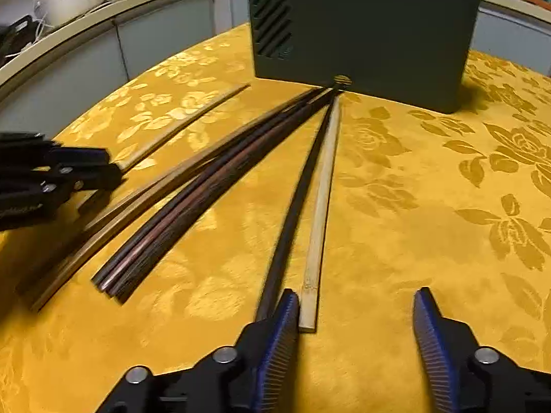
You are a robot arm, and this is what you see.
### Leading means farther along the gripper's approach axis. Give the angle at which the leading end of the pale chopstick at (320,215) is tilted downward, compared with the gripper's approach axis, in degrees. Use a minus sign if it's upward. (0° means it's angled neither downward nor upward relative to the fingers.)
-34

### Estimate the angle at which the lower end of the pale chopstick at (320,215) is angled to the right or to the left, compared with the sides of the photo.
8 deg left

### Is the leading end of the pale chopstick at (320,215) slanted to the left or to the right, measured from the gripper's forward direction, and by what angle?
2 deg right

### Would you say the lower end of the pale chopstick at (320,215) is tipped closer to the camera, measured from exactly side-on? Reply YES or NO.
YES

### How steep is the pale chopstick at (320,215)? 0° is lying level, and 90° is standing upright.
0 deg

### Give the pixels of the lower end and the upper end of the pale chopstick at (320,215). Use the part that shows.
(306,332) and (338,98)

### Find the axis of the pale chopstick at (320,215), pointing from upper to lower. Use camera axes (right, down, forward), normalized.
(-0.20, 0.72, -0.67)

